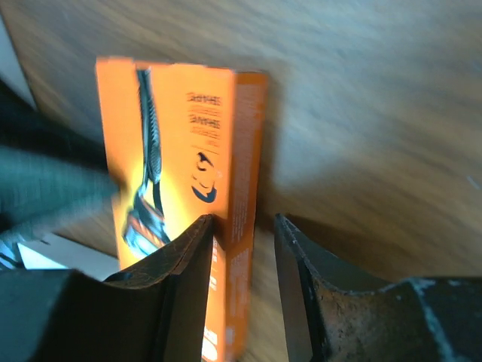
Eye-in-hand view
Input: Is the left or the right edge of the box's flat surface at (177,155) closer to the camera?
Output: The right edge.
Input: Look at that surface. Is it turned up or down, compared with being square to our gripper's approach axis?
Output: Up.
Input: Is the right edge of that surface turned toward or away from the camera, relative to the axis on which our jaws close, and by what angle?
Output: Toward the camera by 36°.
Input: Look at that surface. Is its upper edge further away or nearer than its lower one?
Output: Nearer.
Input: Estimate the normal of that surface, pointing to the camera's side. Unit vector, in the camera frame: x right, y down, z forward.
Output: [-0.60, 0.27, -0.75]
